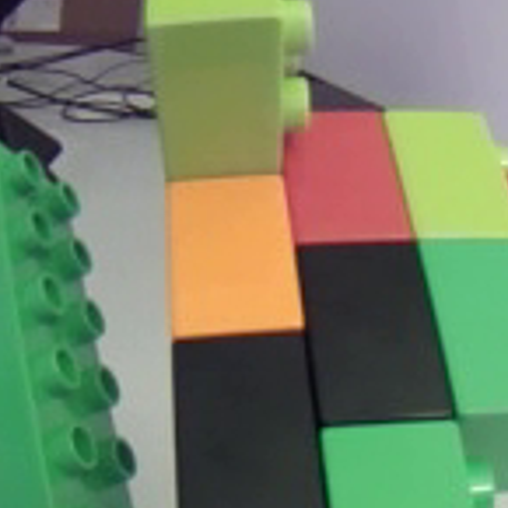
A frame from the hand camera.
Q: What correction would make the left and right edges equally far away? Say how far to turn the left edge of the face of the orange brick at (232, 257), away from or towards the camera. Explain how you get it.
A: Normal (right, down, forward): x=-0.03, y=-0.63, z=-0.78
Result: Turn it towards the camera by 4°
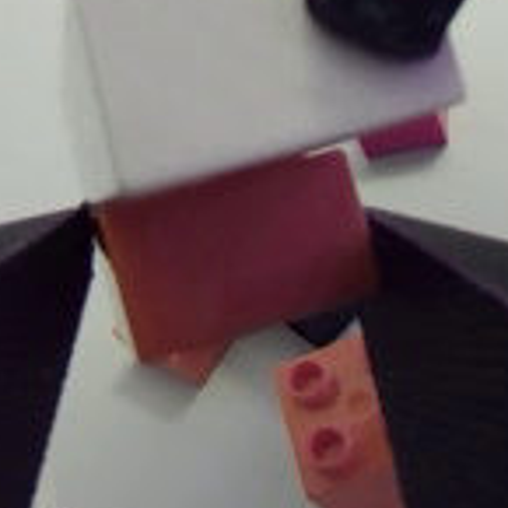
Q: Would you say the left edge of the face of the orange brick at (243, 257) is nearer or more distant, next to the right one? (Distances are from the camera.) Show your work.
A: Normal (right, down, forward): x=0.23, y=0.22, z=-0.95
Result: Nearer
